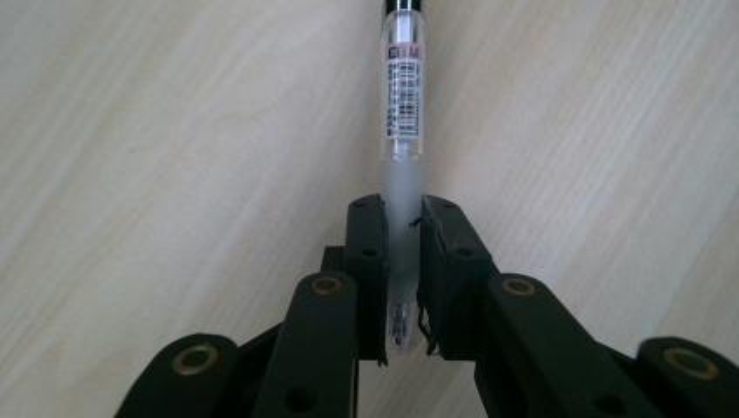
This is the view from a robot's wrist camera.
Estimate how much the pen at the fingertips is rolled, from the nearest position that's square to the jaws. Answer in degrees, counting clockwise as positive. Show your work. Ends: upper (x=403, y=0); lower (x=403, y=351)
Axis, lower to upper (right, down, forward): (-0.01, -1.00, -0.08)
Fingers: (0.00, -0.30, 0.95)
Result: 0
